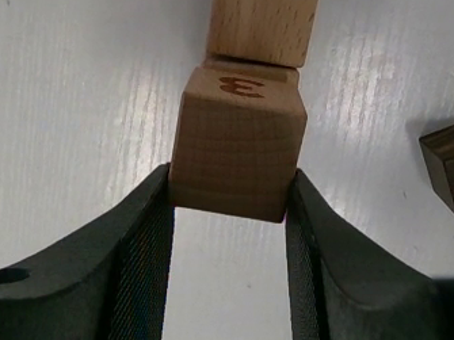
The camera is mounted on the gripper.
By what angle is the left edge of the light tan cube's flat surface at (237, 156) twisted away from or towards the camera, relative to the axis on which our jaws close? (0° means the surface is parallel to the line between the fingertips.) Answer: towards by 1 degree
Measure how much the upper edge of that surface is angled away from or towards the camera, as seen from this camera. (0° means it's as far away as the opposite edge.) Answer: towards by 18 degrees
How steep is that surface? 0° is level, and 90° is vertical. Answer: 4 degrees
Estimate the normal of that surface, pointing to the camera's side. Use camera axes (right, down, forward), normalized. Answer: x=-0.03, y=0.34, z=-0.94
